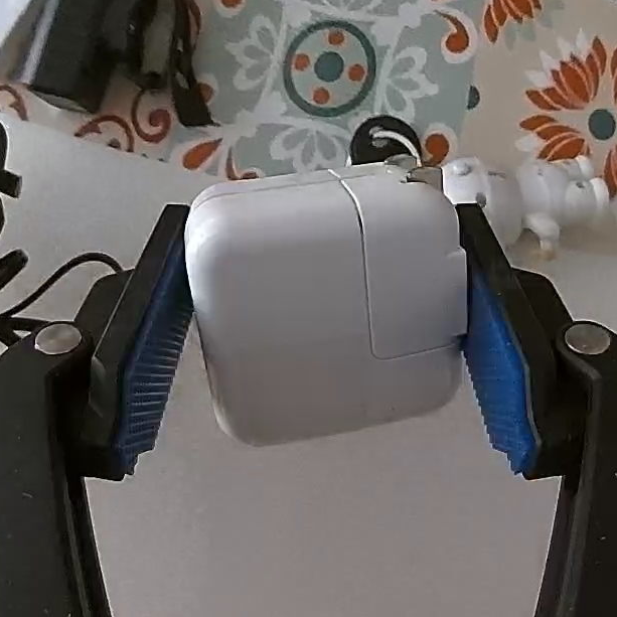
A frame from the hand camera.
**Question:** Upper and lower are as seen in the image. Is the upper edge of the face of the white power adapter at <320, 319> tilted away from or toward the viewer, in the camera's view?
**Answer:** toward

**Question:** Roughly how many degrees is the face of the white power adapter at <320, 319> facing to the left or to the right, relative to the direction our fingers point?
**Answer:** right by 11°

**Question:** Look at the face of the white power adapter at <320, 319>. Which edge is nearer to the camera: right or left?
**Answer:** left

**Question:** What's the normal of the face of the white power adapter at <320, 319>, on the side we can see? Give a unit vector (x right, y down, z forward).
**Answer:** [0.16, 0.29, -0.94]

